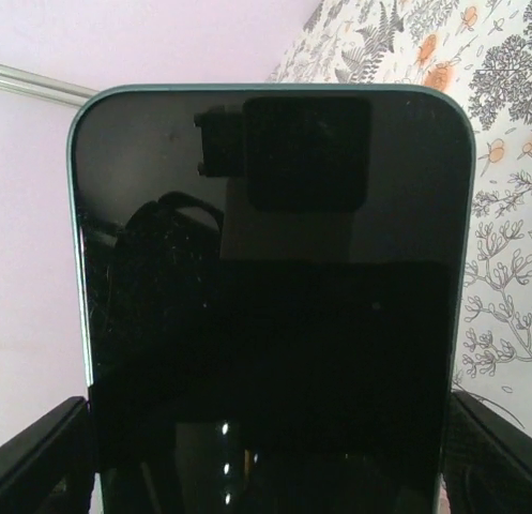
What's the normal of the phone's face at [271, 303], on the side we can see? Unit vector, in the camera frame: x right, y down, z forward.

(-0.02, 0.06, -1.00)

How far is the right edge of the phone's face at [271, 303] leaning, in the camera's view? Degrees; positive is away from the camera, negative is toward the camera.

0

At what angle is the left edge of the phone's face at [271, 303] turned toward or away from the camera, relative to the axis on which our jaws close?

Toward by 1 degree.

